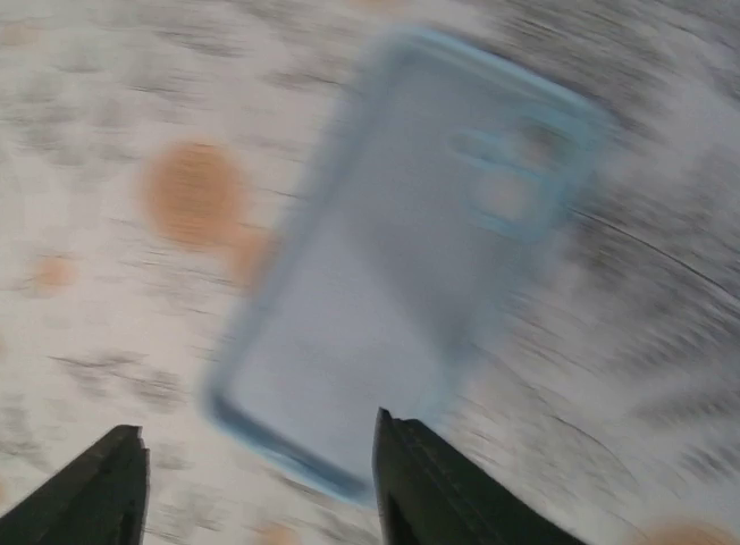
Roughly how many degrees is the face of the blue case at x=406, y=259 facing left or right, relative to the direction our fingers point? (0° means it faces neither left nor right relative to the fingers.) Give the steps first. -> Normal (right, down, forward): (0.02, 0.11, -0.99)
Fingers: (-0.17, -0.42, 0.89)
Result: Left by 10°.
